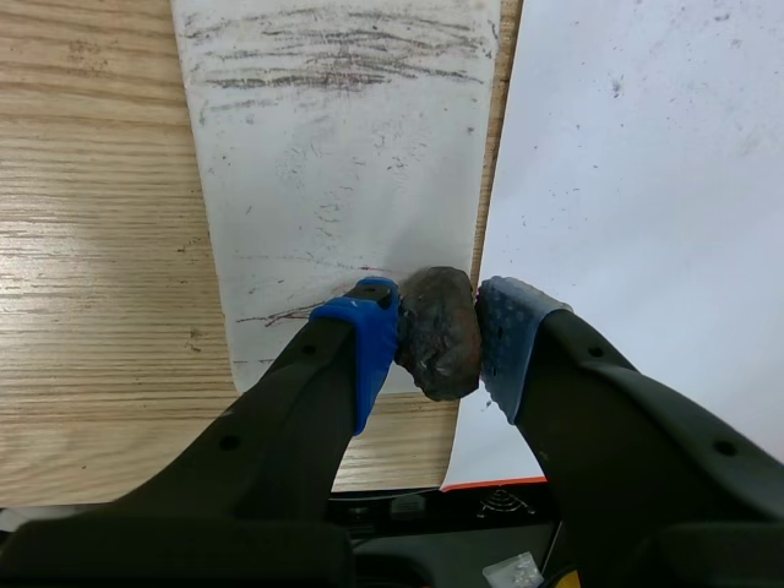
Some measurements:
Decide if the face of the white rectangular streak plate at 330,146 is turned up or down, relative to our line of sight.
Down

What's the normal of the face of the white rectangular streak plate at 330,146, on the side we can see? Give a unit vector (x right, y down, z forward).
x=0.13, y=0.51, z=-0.85

